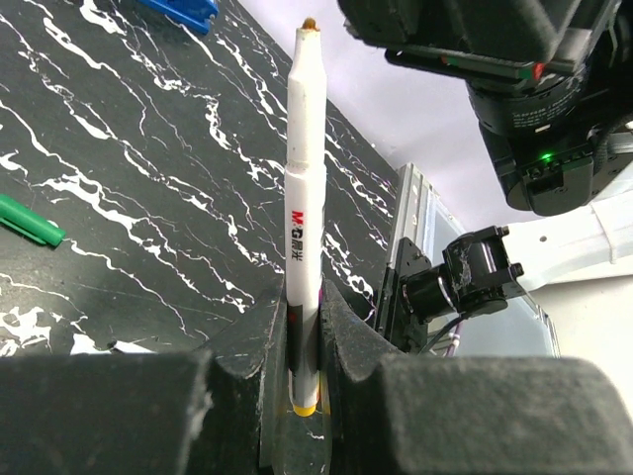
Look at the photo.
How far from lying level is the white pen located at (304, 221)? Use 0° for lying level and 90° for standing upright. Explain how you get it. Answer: Ends: upper (308, 19); lower (301, 416)
Axis, lower to upper (right, down, forward): (0.03, -0.87, -0.49)
Up: (0.68, -0.40, -0.62)
Result: 42 degrees
